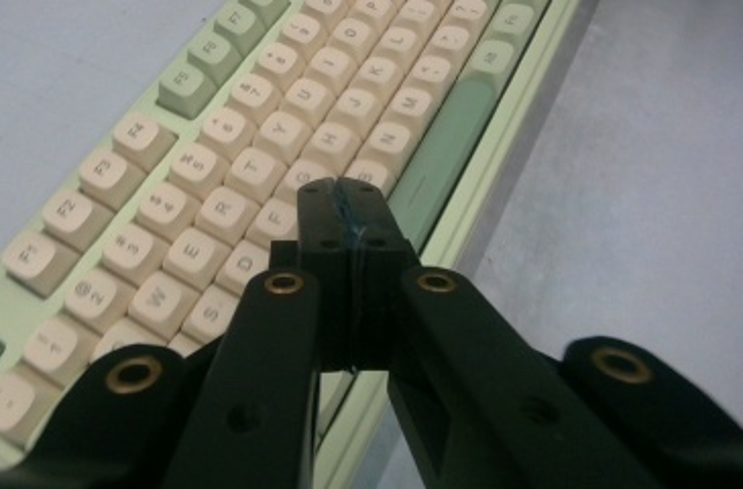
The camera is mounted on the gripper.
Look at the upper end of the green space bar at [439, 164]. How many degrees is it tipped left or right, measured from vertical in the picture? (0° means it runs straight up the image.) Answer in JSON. {"direction": "right", "degrees": 27}
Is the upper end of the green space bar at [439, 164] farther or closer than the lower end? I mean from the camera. farther
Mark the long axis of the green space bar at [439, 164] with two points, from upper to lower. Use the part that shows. [483, 79] and [399, 240]
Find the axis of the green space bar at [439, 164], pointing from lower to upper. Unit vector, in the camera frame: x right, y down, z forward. [0.44, -0.81, 0.40]
